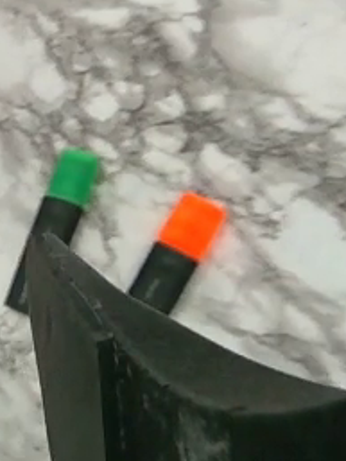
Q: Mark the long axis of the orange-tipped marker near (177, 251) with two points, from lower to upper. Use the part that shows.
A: (146, 305) and (207, 198)
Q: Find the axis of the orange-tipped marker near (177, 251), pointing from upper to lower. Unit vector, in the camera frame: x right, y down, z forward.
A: [-0.47, 0.85, -0.24]
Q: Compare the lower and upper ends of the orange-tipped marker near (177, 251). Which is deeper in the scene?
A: the upper end
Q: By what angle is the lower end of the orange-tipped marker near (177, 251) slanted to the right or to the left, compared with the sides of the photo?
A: to the left by 30 degrees
